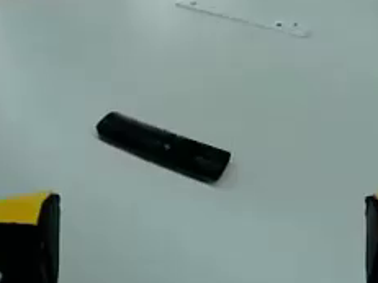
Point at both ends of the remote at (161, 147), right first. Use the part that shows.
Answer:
(226, 171) and (98, 121)
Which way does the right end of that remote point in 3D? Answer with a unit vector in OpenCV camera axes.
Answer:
(0.88, 0.31, -0.35)
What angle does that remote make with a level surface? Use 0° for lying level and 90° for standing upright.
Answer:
1°
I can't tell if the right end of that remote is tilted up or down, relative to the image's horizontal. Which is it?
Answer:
down
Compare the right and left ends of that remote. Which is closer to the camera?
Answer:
the right end
